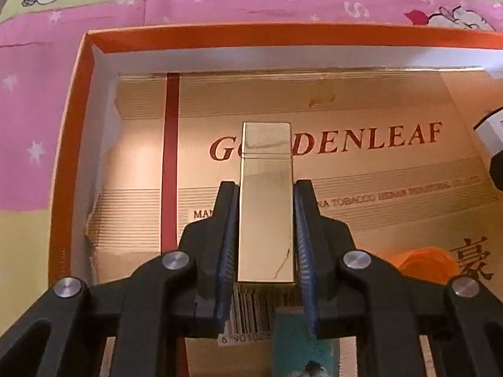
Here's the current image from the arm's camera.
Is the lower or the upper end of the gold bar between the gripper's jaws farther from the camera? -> the upper end
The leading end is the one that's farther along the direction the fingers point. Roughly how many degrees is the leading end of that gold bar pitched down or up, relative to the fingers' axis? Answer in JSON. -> {"direction": "up", "degrees": 38}
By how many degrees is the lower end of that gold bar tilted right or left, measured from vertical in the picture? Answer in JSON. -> {"direction": "left", "degrees": 1}
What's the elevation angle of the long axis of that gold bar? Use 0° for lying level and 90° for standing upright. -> 2°
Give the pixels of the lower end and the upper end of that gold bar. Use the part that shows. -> [265, 283] and [267, 122]
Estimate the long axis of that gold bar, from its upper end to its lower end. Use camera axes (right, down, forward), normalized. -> (-0.03, 0.92, -0.38)
